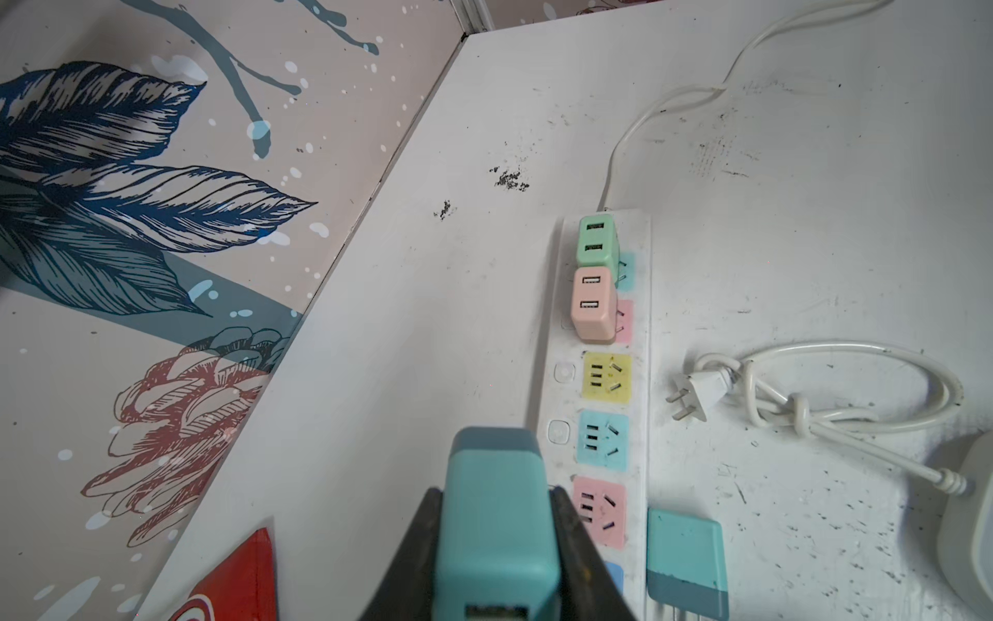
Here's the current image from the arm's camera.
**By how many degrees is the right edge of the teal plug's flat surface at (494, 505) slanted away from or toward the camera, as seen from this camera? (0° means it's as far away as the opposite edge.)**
Away by 1 deg.

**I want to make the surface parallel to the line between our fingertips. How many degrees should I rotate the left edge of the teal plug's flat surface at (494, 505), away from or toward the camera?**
Turn it away from the camera by 1 deg.

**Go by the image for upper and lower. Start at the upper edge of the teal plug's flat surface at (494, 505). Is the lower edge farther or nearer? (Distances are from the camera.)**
Nearer.

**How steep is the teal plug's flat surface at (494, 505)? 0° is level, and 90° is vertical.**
47 deg.

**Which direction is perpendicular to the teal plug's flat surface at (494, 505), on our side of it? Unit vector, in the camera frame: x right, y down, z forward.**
[0.01, -0.93, -0.37]

